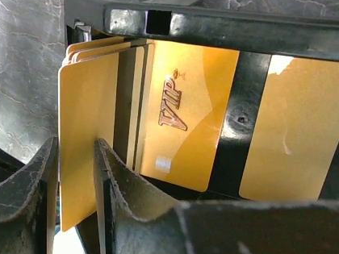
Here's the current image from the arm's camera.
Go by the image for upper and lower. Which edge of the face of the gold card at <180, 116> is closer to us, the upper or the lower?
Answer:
Upper.
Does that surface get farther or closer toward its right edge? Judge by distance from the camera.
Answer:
Closer.
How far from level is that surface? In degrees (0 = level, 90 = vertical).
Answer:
5°.
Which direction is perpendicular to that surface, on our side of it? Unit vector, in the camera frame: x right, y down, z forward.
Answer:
x=-0.26, y=0.35, z=-0.90
